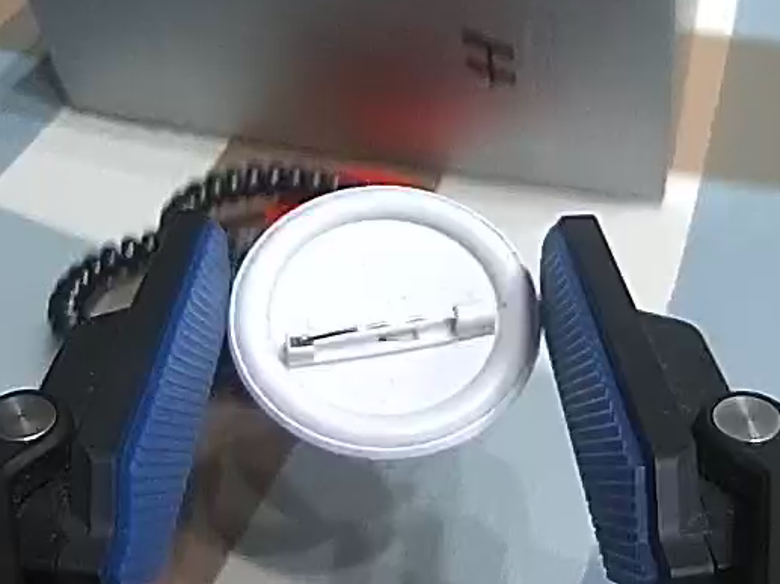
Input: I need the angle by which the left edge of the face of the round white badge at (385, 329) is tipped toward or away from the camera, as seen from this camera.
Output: toward by 1°
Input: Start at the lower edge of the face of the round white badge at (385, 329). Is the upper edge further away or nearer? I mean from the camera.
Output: further away
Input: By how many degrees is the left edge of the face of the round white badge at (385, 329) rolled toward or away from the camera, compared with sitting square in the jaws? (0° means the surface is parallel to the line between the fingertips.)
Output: toward by 1°
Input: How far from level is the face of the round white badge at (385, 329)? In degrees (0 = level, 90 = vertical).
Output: 14°
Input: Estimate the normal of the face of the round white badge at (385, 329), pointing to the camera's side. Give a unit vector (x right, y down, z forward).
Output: (0.02, -0.47, -0.88)
